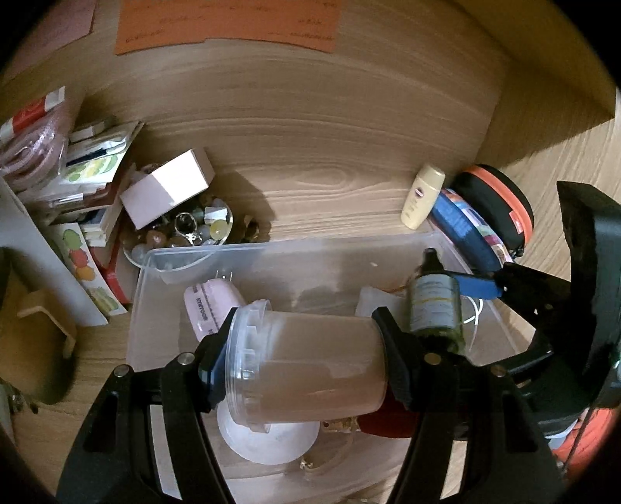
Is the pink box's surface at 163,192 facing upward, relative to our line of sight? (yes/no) no
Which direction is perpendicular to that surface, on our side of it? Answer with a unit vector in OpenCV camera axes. [0.31, 0.47, -0.82]
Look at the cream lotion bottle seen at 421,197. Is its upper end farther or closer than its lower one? closer
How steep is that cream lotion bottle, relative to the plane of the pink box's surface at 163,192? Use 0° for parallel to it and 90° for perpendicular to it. 17 deg
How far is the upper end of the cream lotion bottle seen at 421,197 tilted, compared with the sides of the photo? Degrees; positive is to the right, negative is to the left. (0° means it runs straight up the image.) 25
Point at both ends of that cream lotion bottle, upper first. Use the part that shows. 435,167 and 407,227
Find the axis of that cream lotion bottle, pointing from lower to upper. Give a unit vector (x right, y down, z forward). [0.17, -0.70, -0.69]
